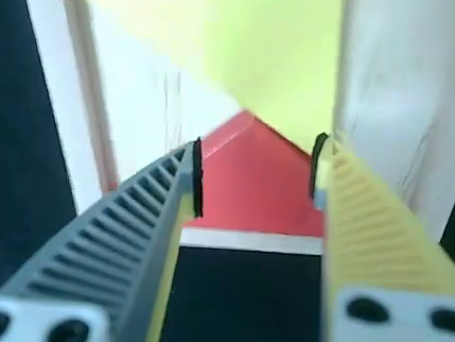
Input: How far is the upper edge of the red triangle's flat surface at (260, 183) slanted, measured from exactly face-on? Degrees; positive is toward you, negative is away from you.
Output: 47
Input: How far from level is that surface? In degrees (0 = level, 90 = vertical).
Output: 2°
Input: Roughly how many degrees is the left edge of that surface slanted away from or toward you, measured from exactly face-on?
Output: 1° away from me
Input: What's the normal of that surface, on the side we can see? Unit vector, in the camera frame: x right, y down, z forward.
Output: (-0.07, 0.71, -0.70)
